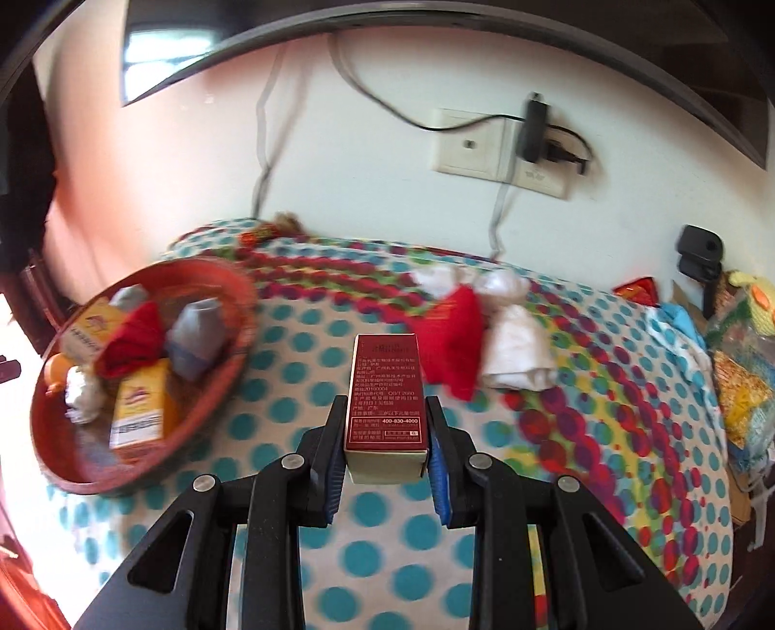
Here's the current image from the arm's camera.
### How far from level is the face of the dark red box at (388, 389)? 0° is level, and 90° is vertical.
4 degrees

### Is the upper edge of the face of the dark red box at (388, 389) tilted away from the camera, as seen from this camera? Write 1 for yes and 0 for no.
1

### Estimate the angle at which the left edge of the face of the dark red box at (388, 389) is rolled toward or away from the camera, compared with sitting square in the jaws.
2 degrees away

